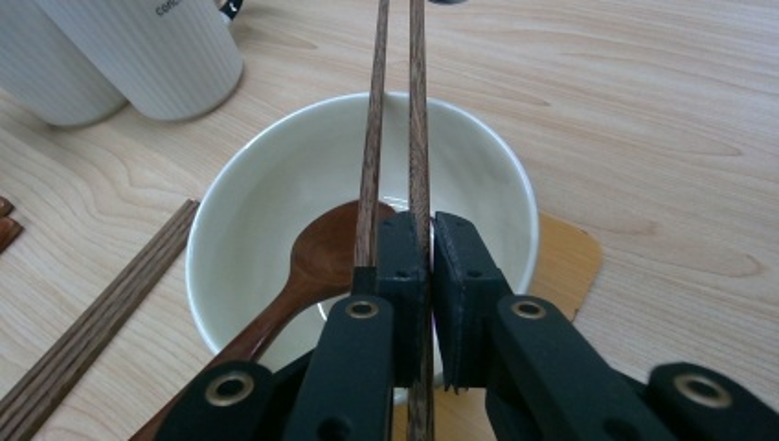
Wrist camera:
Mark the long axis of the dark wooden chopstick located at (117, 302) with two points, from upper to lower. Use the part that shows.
(199, 204) and (1, 438)
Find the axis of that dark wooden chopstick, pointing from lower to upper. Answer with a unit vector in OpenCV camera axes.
(0.47, -0.79, 0.39)
